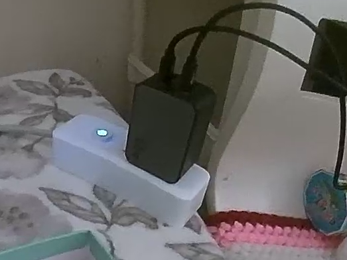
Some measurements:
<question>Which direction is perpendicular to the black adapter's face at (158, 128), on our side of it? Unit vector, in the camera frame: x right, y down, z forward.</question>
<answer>x=-0.40, y=0.39, z=-0.83</answer>
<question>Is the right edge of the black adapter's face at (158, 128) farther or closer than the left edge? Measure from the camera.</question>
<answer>closer</answer>
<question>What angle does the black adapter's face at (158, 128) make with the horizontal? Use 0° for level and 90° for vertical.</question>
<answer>89°</answer>
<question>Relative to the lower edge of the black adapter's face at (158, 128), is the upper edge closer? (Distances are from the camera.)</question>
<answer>yes</answer>
